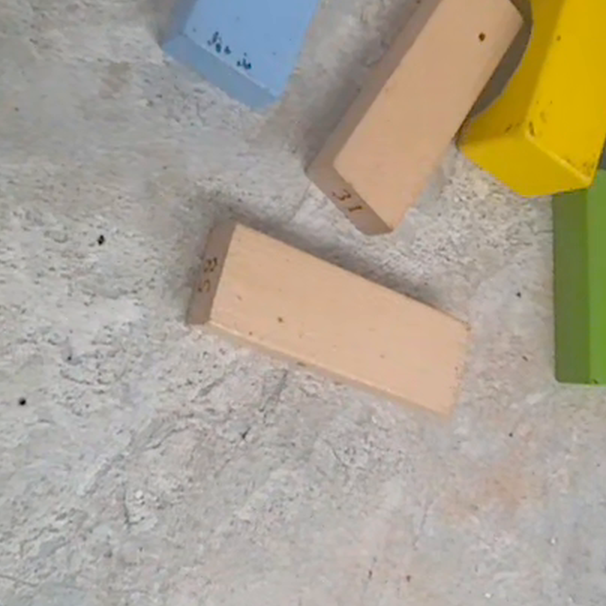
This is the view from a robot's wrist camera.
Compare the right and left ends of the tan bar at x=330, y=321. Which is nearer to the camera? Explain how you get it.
Ends: right x=463, y=380; left x=198, y=262
Axis, left to right (right, down, forward): x=0.82, y=0.35, z=0.45
Result: the left end
